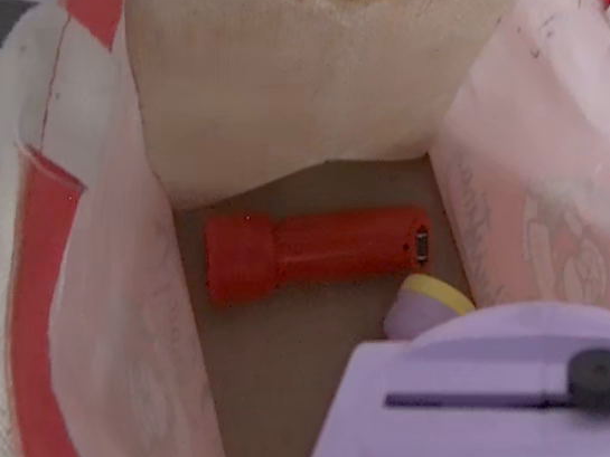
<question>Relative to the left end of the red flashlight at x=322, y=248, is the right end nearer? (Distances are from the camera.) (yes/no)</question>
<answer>no</answer>
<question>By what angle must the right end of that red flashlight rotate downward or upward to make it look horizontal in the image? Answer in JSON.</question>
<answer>{"turn": "down", "degrees": 8}</answer>
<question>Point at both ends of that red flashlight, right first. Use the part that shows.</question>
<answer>x=430, y=234 and x=204, y=264</answer>
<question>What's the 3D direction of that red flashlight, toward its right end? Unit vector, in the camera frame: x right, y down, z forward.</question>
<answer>x=0.97, y=-0.11, z=0.22</answer>
